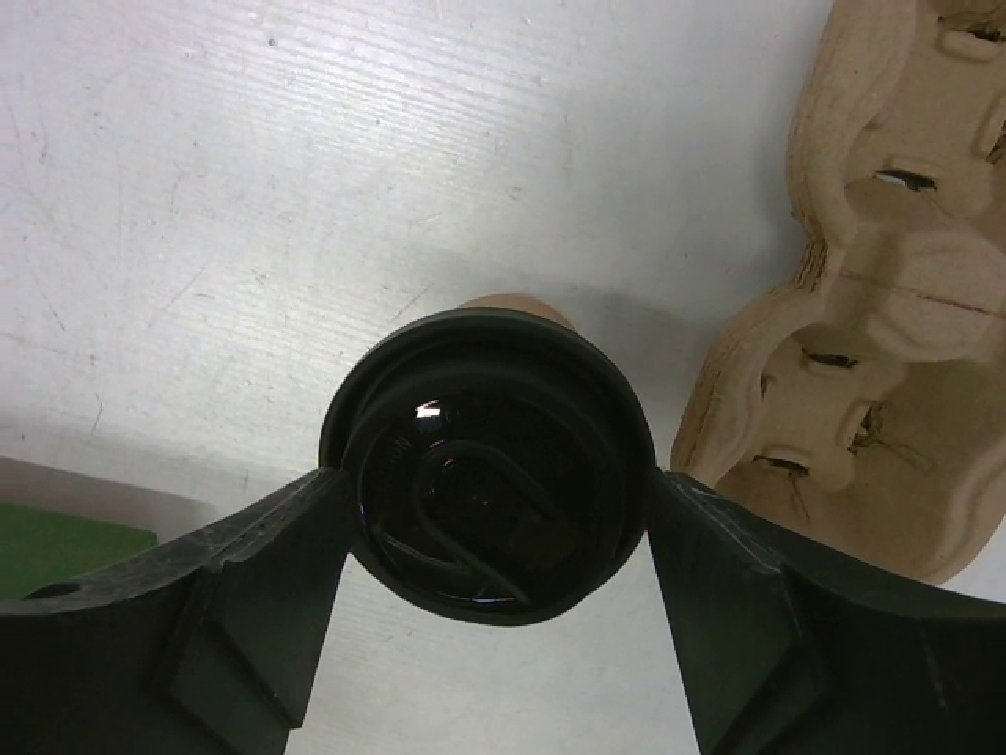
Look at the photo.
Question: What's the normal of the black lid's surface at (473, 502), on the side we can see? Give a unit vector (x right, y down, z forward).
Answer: (-0.08, 0.31, -0.95)

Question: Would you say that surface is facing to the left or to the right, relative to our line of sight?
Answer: Left

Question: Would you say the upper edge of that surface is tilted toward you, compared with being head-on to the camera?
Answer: Yes

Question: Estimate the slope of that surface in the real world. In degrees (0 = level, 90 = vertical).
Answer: 4 deg

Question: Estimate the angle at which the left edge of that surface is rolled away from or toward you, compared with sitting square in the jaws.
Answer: 5 deg away

